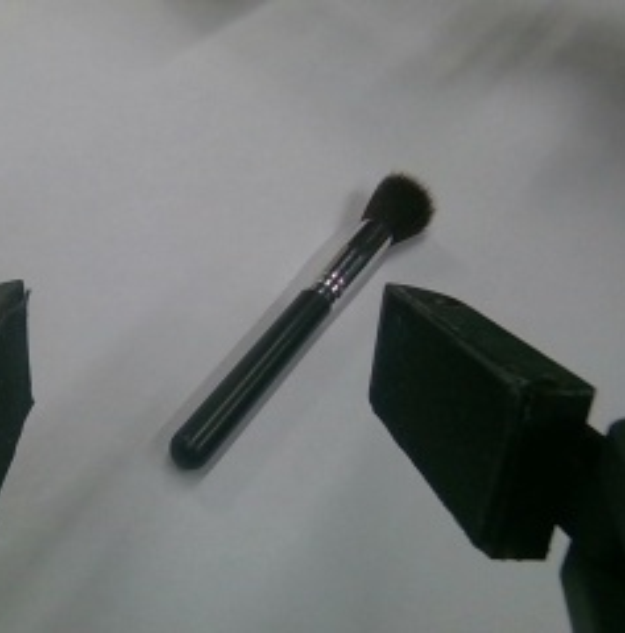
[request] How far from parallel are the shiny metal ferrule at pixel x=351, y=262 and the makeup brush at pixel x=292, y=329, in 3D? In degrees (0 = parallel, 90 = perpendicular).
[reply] 2°
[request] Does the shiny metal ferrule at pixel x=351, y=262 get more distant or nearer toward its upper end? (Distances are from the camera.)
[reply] more distant
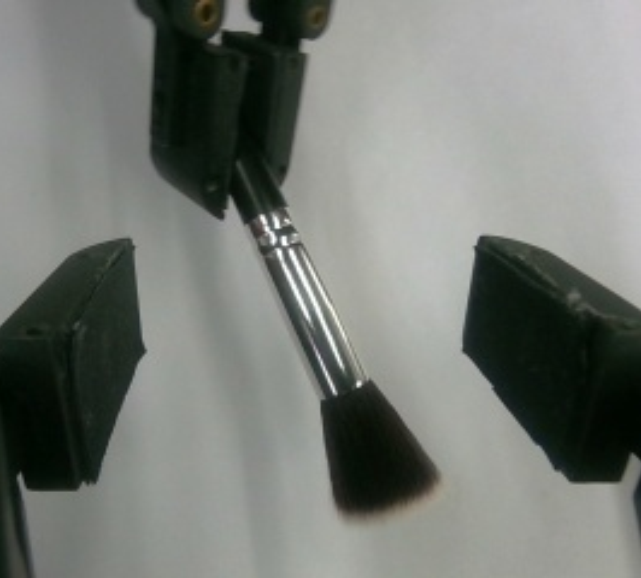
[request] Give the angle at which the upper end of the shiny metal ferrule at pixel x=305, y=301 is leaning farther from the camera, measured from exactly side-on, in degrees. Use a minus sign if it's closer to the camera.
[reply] 1
